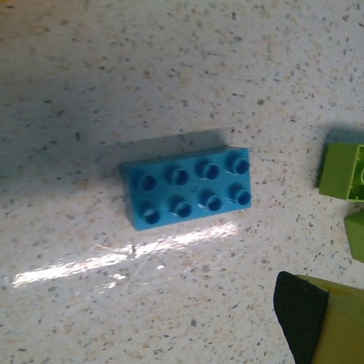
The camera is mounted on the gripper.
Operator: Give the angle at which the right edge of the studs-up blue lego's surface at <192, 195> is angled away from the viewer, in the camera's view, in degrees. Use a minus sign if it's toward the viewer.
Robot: 25
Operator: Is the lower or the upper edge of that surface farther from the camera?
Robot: The lower edge
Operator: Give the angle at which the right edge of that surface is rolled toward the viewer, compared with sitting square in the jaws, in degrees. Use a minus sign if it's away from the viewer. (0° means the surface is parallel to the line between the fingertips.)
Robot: -14
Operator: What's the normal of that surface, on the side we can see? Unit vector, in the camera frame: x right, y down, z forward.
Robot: x=0.38, y=0.17, z=-0.91
